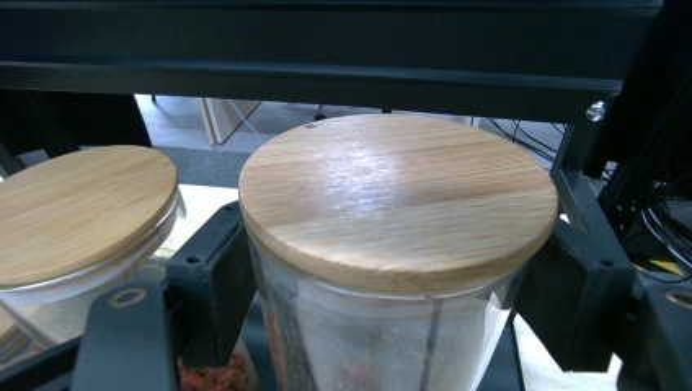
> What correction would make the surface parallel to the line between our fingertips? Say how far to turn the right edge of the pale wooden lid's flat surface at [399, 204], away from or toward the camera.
Turn it away from the camera by 1 degree
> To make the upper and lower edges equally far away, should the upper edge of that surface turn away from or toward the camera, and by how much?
Turn it toward the camera by 53 degrees
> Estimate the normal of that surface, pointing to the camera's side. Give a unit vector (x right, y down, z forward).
x=-0.01, y=-0.81, z=-0.58
